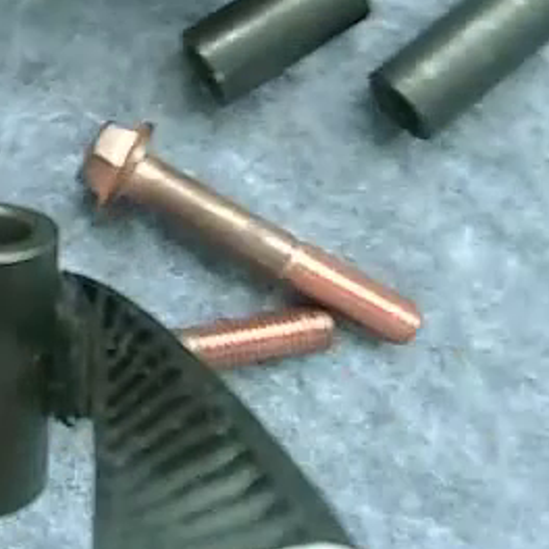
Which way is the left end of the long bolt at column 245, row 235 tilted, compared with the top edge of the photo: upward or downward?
Up.
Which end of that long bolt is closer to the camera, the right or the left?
Left.
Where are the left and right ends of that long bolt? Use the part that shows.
column 90, row 148 and column 417, row 331
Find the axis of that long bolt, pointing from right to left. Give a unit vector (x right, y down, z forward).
[-0.84, -0.46, -0.29]
